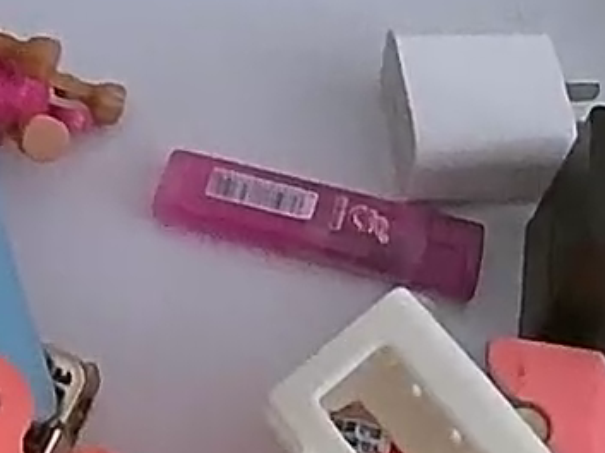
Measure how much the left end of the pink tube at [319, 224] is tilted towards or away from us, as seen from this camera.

away by 4 deg

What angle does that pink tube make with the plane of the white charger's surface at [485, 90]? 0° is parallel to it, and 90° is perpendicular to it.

1 deg

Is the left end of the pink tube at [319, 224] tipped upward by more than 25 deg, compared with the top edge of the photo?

no

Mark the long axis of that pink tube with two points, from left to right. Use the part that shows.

[154, 182] and [483, 267]

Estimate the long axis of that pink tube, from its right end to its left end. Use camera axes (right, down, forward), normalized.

x=-0.96, y=-0.25, z=0.09

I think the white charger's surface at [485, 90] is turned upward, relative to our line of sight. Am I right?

yes

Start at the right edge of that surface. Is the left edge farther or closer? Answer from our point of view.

closer

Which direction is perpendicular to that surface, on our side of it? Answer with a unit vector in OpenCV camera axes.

x=0.07, y=-0.50, z=-0.86

